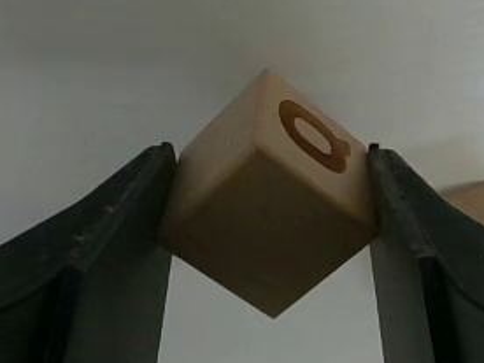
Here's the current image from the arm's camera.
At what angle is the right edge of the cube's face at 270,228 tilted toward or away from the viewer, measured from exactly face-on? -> 6° toward the viewer
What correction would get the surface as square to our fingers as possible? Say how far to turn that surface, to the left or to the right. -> turn it 3° to the right
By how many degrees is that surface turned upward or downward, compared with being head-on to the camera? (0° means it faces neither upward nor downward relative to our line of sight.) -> 43° downward
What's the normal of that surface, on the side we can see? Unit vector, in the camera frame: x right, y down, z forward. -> (-0.11, 0.63, -0.77)
